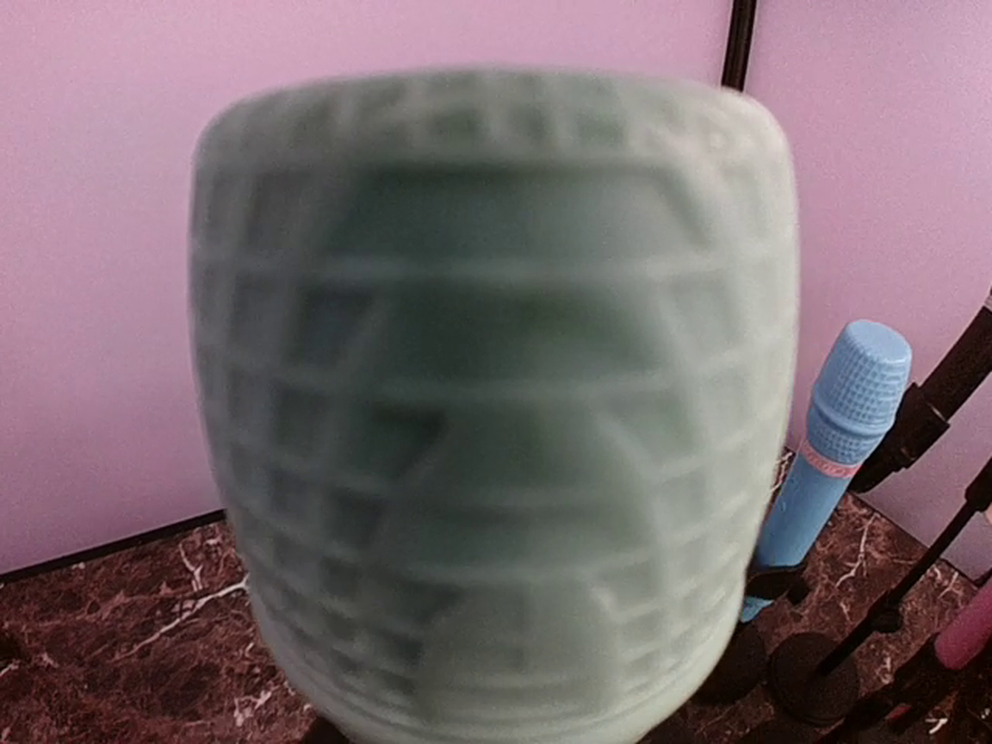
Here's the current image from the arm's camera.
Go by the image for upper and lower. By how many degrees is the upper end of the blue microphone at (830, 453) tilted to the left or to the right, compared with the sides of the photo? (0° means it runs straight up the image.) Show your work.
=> Ends: upper (880, 324); lower (767, 576)
Result: 24° right
